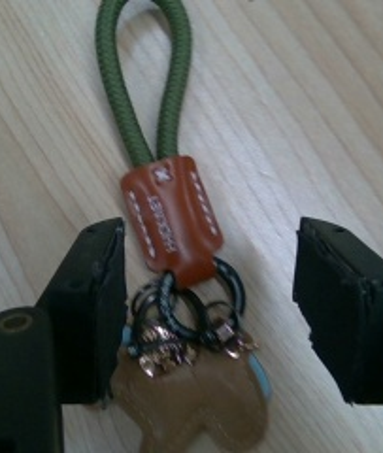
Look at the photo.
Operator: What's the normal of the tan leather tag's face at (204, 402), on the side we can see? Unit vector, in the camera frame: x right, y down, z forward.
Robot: (0.01, -0.05, -1.00)
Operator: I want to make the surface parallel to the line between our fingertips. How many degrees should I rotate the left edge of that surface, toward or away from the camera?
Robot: Turn it toward the camera by 2 degrees.
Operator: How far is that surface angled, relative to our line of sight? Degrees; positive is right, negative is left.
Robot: 3
